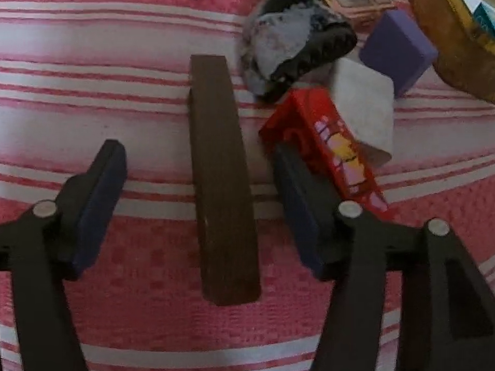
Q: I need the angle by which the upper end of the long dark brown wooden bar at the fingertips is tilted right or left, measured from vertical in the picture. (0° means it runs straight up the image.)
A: 6 deg left
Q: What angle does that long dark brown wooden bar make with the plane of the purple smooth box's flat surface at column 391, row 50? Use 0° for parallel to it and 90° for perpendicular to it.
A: 17 deg
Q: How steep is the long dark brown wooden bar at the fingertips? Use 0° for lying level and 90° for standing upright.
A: 2 deg
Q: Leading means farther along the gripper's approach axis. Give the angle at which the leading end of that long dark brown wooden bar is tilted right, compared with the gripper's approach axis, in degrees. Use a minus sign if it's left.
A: -4
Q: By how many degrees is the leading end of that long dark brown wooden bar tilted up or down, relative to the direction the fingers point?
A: 34 deg up
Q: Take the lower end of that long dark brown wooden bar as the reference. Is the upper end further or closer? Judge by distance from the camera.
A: further
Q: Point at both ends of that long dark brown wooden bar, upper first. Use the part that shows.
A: column 207, row 53 and column 232, row 305
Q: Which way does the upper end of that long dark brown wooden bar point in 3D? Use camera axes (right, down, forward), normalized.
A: [-0.13, -0.94, 0.32]
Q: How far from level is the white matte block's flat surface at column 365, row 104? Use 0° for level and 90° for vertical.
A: 2 deg
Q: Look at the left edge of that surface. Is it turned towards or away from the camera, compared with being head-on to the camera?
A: towards the camera
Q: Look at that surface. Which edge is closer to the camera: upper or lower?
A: the lower edge
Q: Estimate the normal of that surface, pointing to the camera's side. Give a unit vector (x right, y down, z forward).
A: [0.29, -0.28, -0.91]
